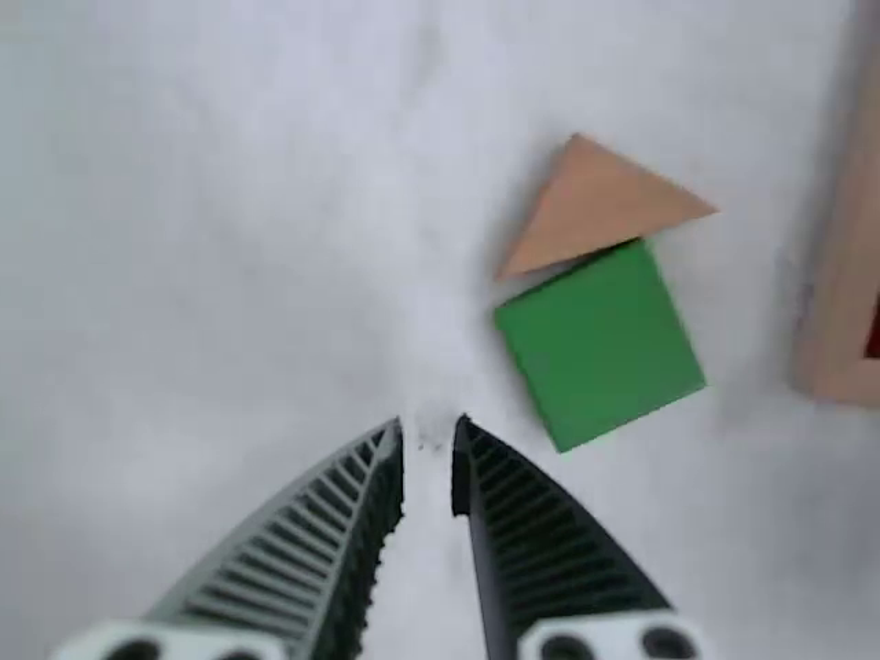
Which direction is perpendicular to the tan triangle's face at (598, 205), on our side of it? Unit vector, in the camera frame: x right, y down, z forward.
(-0.03, 0.17, -0.99)
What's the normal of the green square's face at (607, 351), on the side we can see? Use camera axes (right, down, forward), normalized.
(-0.02, 0.13, -0.99)
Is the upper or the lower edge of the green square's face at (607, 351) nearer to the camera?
the upper edge
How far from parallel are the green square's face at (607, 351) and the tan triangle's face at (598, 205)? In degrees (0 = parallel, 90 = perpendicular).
2°
